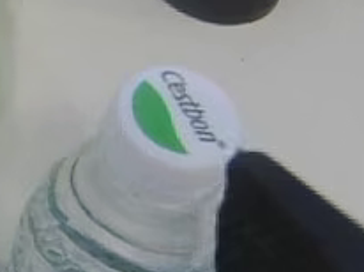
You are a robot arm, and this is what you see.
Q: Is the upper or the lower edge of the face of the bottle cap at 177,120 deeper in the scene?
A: Upper
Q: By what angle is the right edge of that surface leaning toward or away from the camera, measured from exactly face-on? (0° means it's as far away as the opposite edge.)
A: 18° away
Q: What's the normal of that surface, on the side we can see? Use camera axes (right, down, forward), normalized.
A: x=0.26, y=-0.54, z=-0.80
